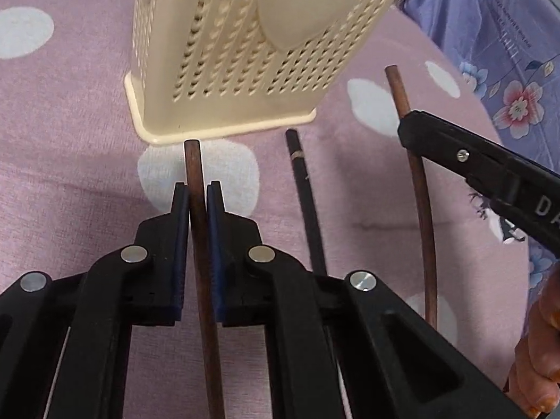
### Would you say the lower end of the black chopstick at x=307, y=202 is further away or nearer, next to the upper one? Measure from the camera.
Nearer.

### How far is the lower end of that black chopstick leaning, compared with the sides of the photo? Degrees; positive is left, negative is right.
-11

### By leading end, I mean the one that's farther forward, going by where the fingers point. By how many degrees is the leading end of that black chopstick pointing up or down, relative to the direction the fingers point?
34 degrees up.

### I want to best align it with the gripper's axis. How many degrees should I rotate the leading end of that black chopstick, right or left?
Turn it 1 degree right.

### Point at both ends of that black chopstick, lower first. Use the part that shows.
x=320, y=276 and x=291, y=128

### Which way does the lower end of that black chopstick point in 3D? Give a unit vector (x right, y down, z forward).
(0.15, 0.92, -0.36)

